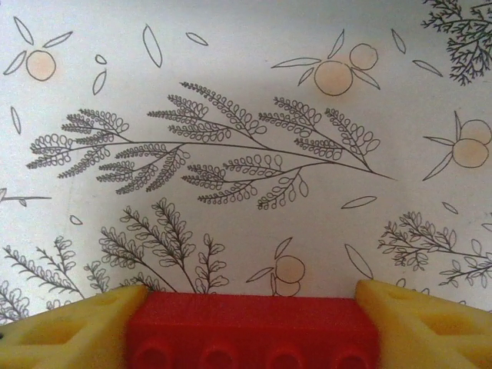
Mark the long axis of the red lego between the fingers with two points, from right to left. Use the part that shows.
(378, 334) and (127, 325)
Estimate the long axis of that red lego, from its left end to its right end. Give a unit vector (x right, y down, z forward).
x=1.00, y=0.03, z=-0.02
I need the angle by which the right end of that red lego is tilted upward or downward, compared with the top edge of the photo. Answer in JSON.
{"direction": "down", "degrees": 2}
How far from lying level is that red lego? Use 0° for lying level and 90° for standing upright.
0 degrees.
